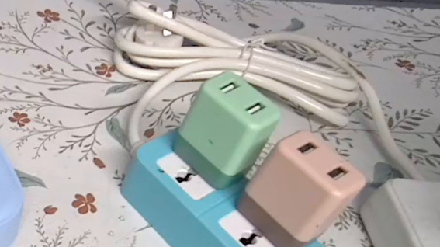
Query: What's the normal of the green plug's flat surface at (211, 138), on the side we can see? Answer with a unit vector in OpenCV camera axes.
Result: x=-0.60, y=0.28, z=-0.75
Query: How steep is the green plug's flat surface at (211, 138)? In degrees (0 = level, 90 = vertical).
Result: 89 deg.
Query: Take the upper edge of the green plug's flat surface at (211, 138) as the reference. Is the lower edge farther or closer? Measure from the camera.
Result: Farther.
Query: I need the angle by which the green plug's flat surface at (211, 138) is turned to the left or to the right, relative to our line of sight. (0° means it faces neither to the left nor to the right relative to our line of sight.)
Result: Left by 40 deg.
